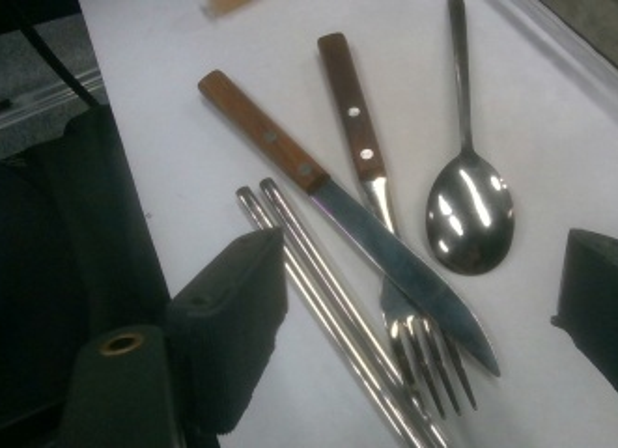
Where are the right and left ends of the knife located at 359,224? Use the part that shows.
505,367 and 206,75
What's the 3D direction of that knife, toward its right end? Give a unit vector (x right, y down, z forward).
x=0.62, y=0.65, z=-0.44
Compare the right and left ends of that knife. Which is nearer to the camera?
the right end
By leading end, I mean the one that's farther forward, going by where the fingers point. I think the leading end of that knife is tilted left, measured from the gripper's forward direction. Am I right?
yes
